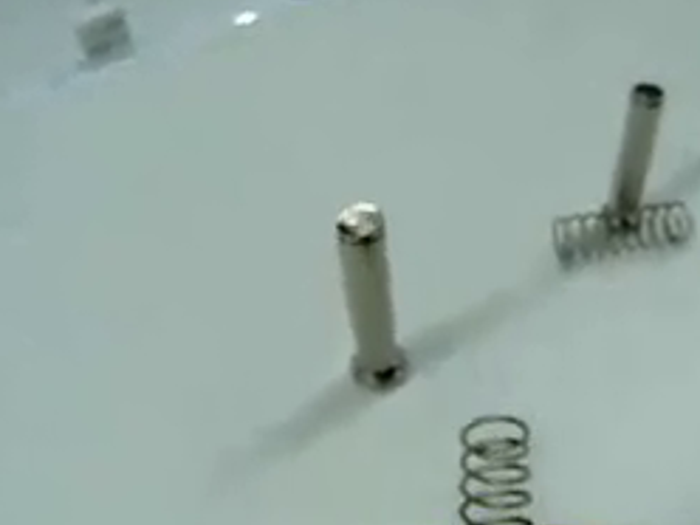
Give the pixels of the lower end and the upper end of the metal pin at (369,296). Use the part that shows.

(382,388) and (357,204)

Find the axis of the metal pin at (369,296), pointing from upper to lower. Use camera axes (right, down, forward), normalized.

[0.11, 0.72, 0.68]

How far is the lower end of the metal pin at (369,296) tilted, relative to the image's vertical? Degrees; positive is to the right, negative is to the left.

8

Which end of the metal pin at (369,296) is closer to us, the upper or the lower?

the upper end

